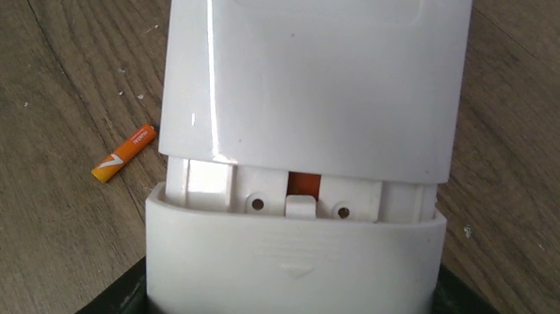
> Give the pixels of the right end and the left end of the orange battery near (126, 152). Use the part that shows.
(153, 127) and (97, 177)
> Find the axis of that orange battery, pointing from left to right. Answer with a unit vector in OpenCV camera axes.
[0.64, -0.71, 0.29]
